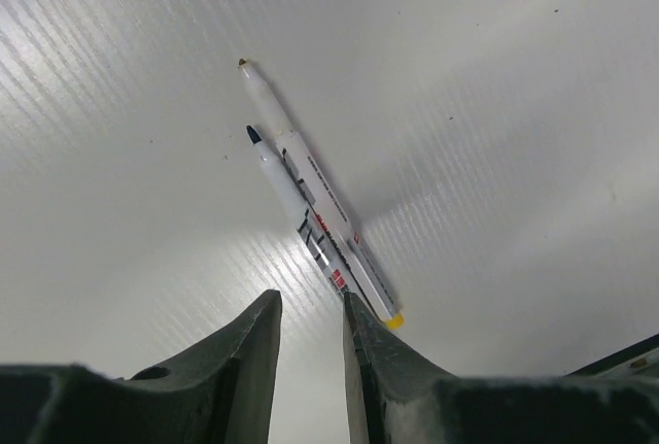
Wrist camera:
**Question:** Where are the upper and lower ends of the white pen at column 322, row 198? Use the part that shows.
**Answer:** column 240, row 59 and column 397, row 327

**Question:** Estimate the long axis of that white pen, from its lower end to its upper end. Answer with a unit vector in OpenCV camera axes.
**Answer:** [-0.48, -0.81, -0.32]

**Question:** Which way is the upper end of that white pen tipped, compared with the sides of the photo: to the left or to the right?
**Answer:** left

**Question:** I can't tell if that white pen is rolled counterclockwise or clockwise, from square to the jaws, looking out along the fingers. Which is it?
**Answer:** CCW

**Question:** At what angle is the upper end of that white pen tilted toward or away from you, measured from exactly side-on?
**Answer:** 18 degrees toward

